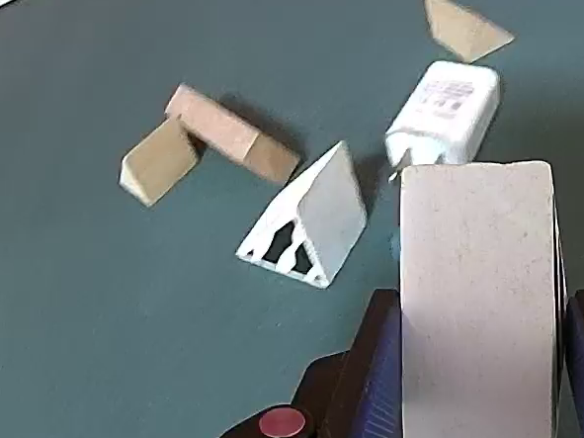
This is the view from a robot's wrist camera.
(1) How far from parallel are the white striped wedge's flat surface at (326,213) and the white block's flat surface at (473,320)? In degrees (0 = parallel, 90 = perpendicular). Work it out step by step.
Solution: Normal (right, down, forward): (0.80, 0.24, -0.55)
Other normal: (-0.47, -0.05, -0.88)
Result: 84°.
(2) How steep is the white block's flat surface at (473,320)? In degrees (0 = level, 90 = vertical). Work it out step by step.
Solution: Normal (right, down, forward): (-0.47, -0.05, -0.88)
Up: (-0.30, -0.63, -0.72)
Result: 37°.
